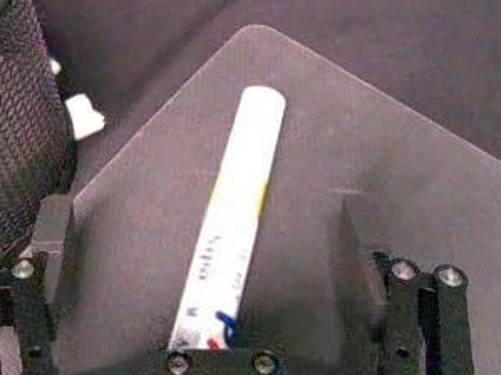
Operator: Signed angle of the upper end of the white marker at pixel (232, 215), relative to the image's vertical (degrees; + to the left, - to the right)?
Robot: -14
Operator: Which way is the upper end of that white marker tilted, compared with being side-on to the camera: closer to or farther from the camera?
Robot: Farther from the camera.
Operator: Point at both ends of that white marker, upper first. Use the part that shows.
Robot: (265, 86) and (195, 358)
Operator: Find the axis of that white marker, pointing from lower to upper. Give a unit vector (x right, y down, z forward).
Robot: (0.22, -0.85, 0.47)
